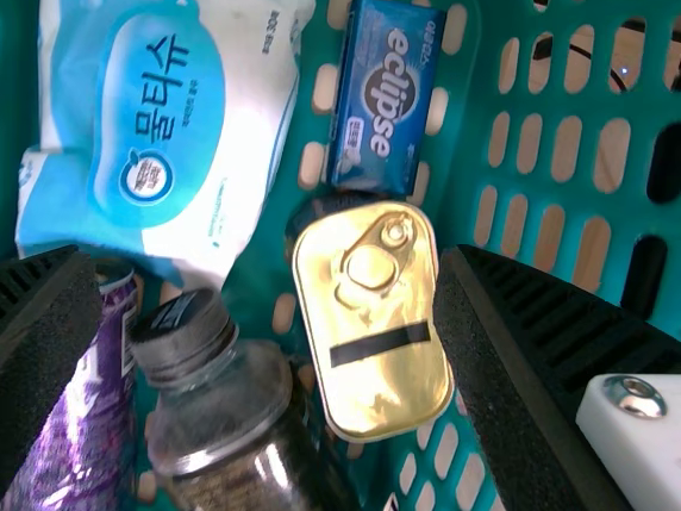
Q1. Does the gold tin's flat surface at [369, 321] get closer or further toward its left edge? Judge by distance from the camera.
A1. closer

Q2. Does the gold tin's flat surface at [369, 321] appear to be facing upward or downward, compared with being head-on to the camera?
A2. downward

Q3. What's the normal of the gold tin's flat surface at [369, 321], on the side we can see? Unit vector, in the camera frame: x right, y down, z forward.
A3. [0.24, 0.30, -0.92]

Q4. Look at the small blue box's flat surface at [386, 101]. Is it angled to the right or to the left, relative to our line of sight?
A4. to the right

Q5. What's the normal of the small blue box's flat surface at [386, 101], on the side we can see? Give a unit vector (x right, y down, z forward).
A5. [0.20, 0.25, -0.95]

